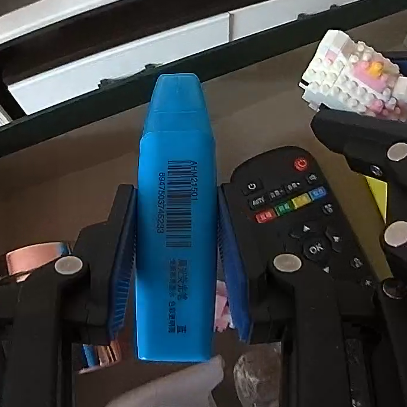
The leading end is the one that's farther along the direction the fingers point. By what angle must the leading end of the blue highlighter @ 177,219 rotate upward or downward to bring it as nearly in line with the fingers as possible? Turn it downward by 42 degrees.
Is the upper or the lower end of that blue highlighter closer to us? The lower end.
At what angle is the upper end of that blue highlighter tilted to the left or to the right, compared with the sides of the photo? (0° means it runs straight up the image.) To the right by 1 degree.
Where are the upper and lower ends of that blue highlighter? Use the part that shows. 179,73 and 173,362
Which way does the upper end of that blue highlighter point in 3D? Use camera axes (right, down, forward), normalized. (-0.01, -0.96, 0.29)
